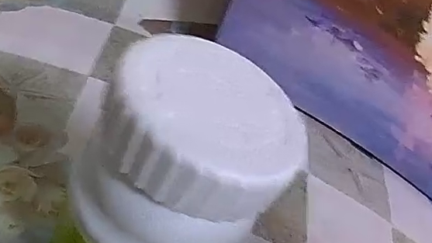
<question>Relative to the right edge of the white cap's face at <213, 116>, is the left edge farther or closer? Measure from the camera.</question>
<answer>Closer.</answer>
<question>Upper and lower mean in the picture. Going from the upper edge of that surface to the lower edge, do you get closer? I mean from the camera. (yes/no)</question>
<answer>Yes.</answer>
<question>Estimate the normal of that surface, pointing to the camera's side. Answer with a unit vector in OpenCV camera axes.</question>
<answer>x=0.40, y=-0.65, z=-0.65</answer>
